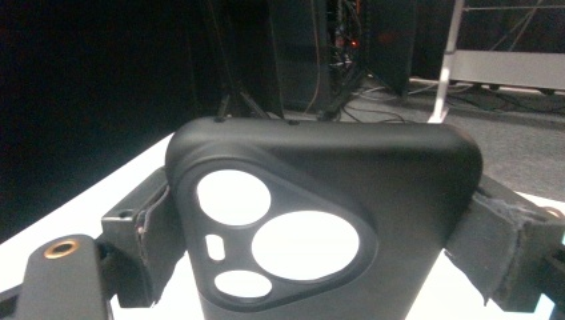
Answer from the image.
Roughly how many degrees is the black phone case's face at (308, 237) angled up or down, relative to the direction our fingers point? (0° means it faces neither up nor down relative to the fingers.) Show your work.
Normal (right, down, forward): [-0.02, 0.45, -0.89]
Fingers: [-0.01, -0.30, 0.95]
Result: down by 10 degrees
